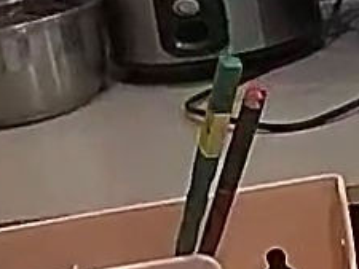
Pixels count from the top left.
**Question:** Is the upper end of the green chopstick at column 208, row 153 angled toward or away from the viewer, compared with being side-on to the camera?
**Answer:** Toward

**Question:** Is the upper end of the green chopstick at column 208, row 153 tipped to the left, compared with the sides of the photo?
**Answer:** No

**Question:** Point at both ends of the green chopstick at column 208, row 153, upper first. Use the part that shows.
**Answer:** column 233, row 51 and column 183, row 256

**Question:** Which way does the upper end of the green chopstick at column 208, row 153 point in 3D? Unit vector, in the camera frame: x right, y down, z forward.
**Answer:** (0.17, -0.77, -0.61)

